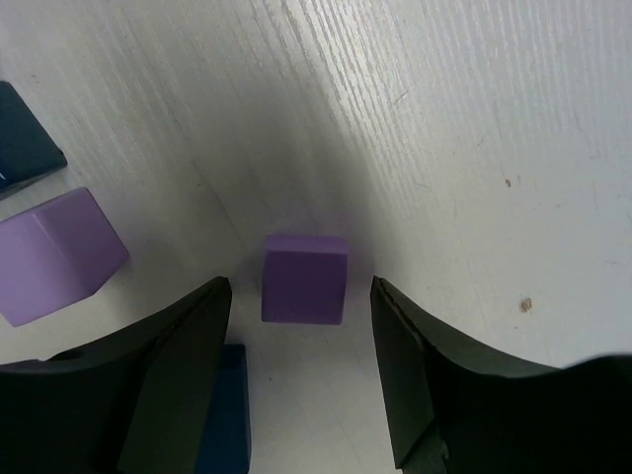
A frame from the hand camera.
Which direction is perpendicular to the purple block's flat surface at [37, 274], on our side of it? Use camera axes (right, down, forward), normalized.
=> (0.09, 0.33, -0.94)
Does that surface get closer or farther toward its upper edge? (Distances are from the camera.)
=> closer
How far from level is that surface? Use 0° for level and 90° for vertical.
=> 2°
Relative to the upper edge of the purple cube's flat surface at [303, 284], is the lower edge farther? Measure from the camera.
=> yes
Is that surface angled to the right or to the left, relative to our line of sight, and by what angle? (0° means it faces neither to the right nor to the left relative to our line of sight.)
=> 1° right
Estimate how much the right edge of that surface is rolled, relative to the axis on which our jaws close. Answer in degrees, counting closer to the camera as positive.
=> -3
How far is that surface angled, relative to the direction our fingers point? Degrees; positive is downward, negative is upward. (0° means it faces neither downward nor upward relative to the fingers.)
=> -30
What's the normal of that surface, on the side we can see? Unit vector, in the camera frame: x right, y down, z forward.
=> (0.05, 0.34, -0.94)
